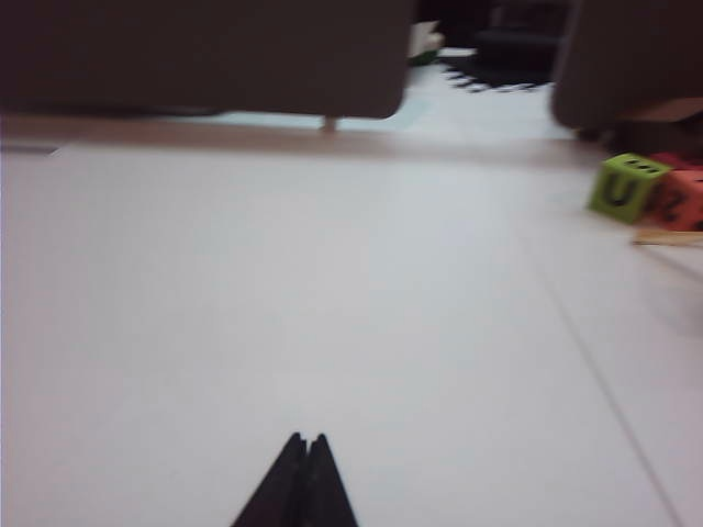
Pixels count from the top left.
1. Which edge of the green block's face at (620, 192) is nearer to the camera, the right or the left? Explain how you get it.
Normal (right, down, forward): x=-0.77, y=0.33, z=-0.55
Result: right
